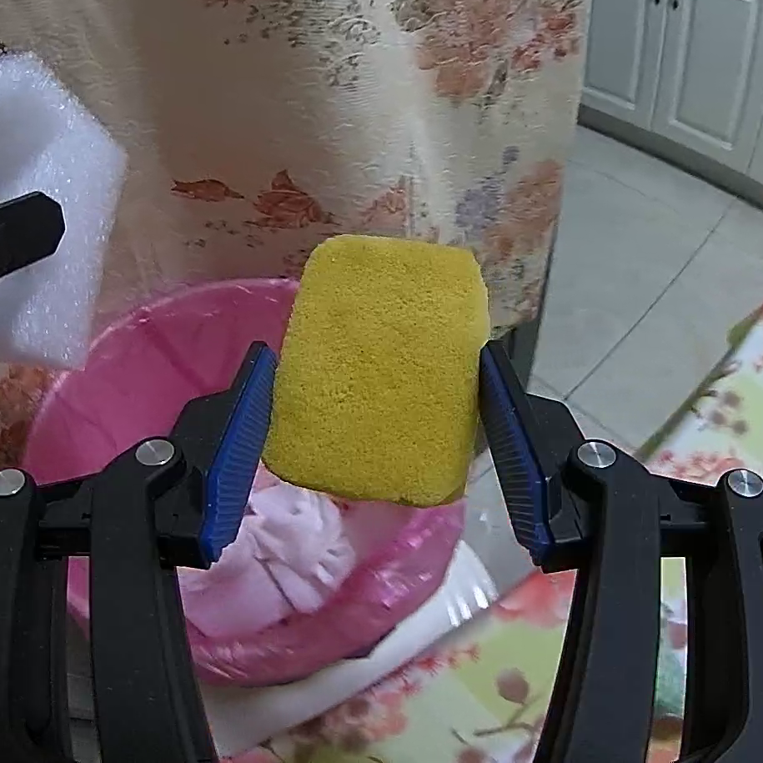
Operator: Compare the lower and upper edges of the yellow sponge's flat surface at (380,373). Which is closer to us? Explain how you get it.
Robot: Normal (right, down, forward): (-0.01, -0.30, -0.95)
Result: The lower edge.
